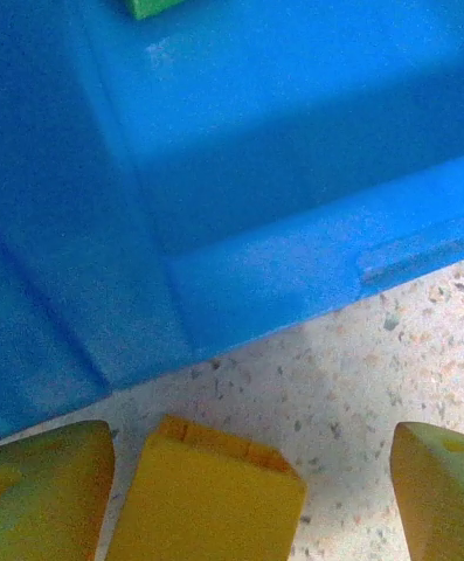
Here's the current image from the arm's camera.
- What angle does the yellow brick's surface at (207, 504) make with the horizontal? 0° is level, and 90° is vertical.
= 5°.
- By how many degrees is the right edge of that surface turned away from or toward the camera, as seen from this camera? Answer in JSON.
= {"direction": "away", "degrees": 5}
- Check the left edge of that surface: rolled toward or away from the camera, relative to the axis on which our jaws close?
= Toward.
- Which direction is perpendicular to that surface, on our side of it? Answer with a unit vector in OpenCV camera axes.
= [0.14, -0.19, -0.97]
